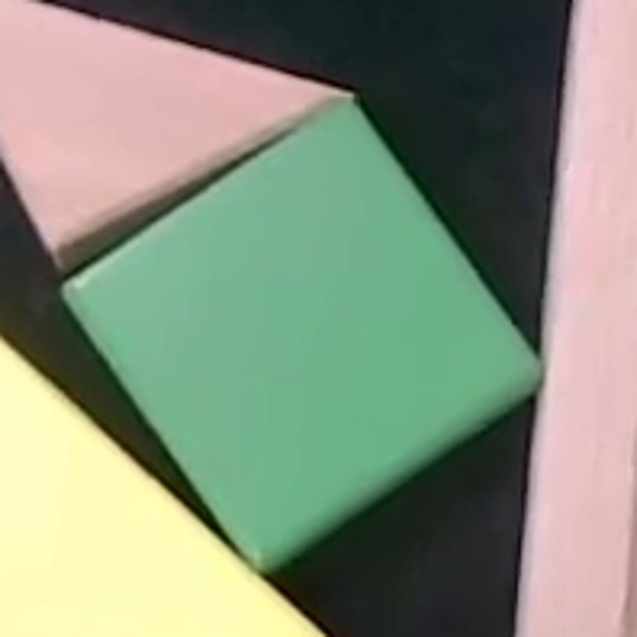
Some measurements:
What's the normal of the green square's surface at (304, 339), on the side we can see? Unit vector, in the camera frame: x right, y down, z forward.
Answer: [-0.05, -0.32, -0.95]
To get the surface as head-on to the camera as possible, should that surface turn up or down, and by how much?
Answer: turn it 18 deg down
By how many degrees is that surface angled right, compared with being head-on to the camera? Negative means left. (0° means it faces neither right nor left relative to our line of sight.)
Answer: -4
